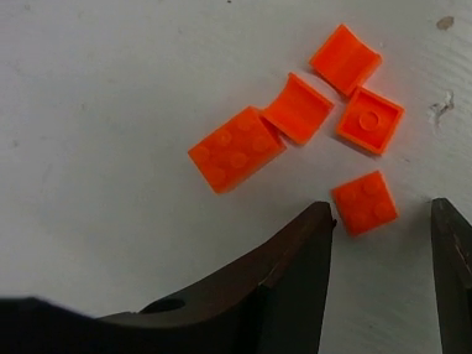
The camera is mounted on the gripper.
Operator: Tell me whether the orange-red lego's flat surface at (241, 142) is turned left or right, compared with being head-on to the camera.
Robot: Left
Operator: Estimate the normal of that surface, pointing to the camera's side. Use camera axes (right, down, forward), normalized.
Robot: x=-0.31, y=0.05, z=-0.95
